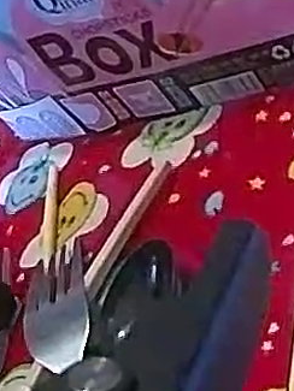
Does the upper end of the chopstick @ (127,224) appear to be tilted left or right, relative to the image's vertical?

right

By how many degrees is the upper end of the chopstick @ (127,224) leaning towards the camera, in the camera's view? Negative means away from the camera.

-19

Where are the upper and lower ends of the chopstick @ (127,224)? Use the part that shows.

(168,161) and (86,287)

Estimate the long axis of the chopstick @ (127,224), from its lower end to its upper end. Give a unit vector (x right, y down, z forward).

x=0.52, y=-0.77, z=0.37

